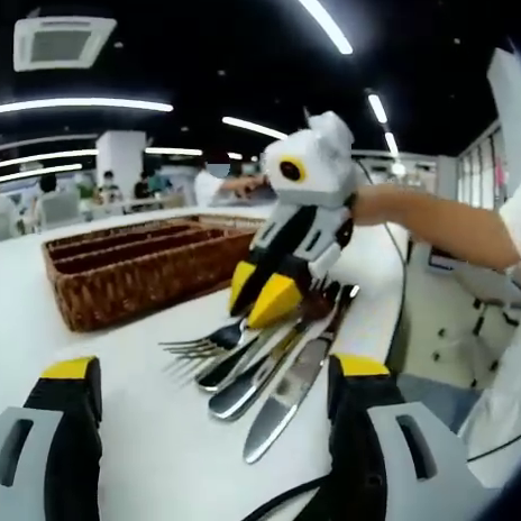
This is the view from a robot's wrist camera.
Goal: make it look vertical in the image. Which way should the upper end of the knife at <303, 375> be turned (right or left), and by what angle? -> turn it 34° left
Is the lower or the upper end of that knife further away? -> upper
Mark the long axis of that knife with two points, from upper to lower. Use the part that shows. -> <353, 284> and <238, 455>
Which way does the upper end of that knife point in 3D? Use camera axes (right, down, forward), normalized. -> x=0.50, y=-0.25, z=0.83
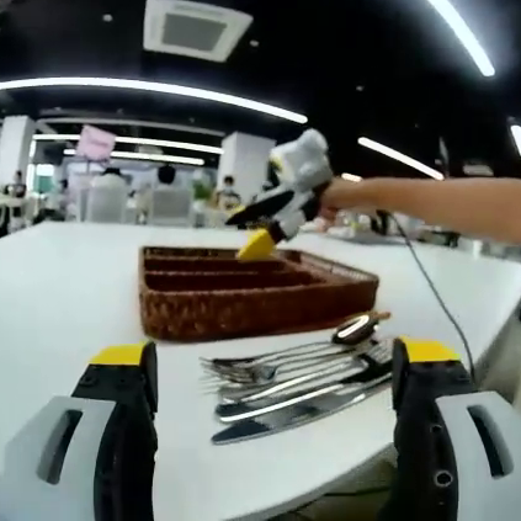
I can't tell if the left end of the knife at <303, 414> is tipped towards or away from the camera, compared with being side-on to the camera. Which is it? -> towards
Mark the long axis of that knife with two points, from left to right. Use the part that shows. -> <210, 435> and <390, 377>
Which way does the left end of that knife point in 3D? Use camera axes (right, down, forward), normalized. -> x=-0.91, y=0.00, z=-0.42
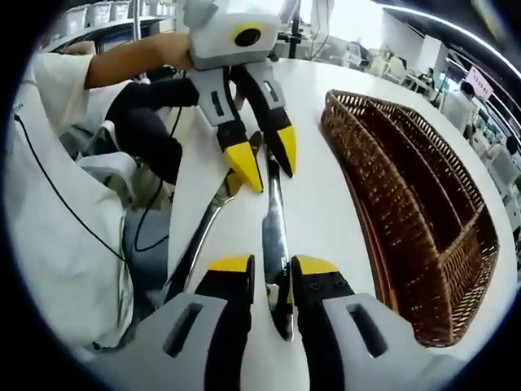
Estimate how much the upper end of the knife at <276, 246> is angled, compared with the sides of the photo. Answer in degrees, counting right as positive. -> -2
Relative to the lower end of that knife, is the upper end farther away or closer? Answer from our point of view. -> farther away
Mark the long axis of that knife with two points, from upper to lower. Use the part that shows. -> <272, 149> and <280, 341>
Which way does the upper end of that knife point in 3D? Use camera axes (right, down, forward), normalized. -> x=0.01, y=-0.82, z=0.58
